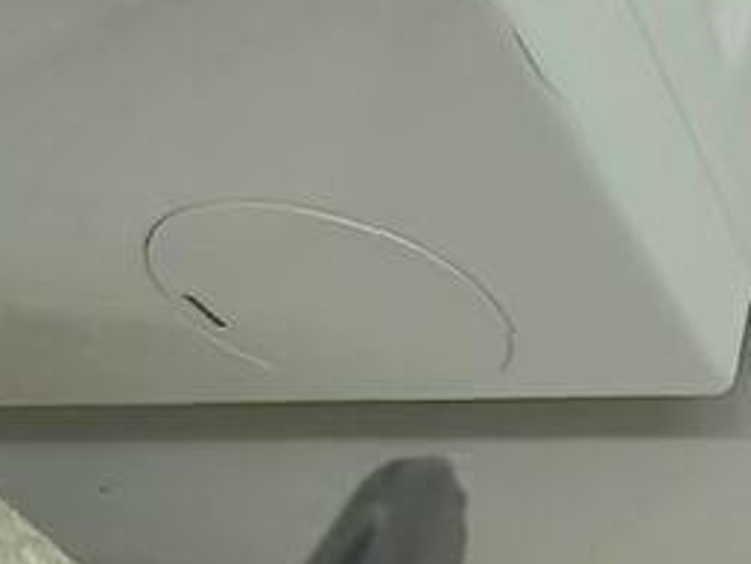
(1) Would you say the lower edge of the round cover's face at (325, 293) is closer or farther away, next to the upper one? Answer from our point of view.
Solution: farther away
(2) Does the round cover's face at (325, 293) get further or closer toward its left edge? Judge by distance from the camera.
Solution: further
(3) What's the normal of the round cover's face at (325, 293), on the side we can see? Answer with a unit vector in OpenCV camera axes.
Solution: (-0.27, 0.83, -0.48)
